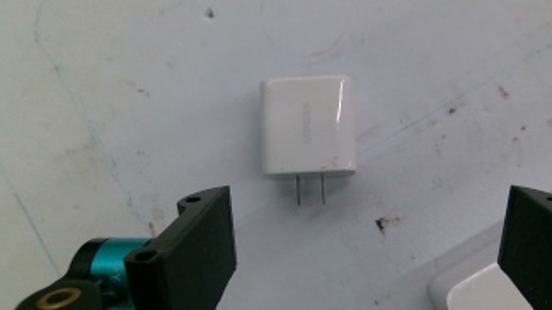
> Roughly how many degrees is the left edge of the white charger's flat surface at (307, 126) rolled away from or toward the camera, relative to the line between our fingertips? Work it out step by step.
Normal (right, down, forward): [-0.16, -0.21, -0.97]
Line between the fingertips: [0.99, -0.01, -0.16]
Result: 0°.
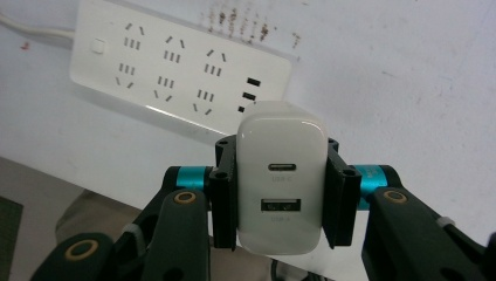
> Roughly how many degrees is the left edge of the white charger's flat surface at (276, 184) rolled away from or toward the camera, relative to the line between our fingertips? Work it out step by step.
Normal (right, down, forward): [-0.01, 0.25, -0.97]
Line between the fingertips: [1.00, 0.01, 0.01]
Result: Away by 1°.
